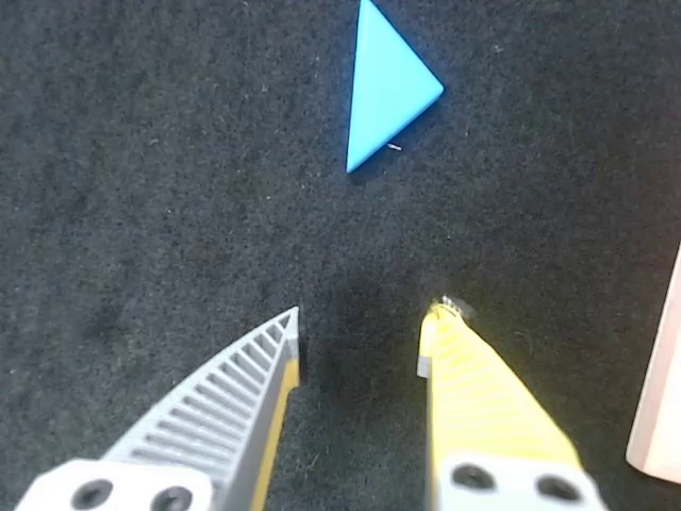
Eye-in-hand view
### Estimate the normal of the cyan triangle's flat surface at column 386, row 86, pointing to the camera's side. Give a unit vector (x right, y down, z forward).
(0.00, 0.08, -1.00)

